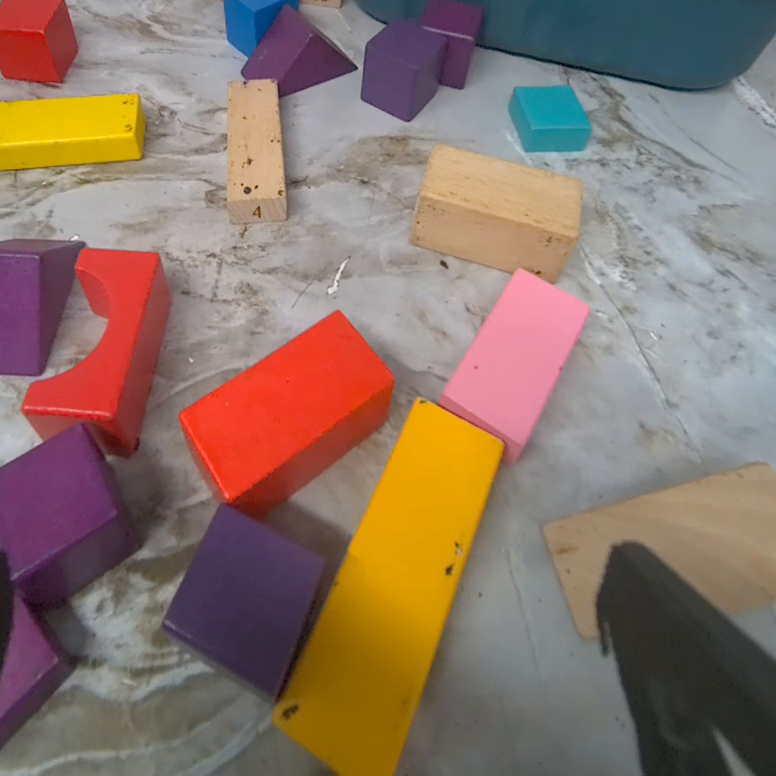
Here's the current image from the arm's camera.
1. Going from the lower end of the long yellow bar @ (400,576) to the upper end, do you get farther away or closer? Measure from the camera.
Farther away
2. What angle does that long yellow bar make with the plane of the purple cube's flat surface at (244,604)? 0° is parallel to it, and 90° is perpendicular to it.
3 deg
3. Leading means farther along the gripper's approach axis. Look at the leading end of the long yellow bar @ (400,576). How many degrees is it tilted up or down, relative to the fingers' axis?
Up by 23 deg
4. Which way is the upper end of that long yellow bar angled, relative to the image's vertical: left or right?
Right
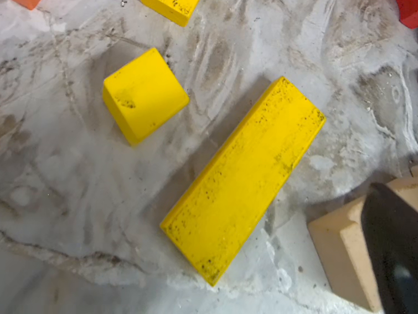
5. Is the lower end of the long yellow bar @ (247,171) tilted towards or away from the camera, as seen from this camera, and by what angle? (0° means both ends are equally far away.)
Towards by 16 deg
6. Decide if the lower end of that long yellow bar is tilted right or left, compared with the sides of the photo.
Left
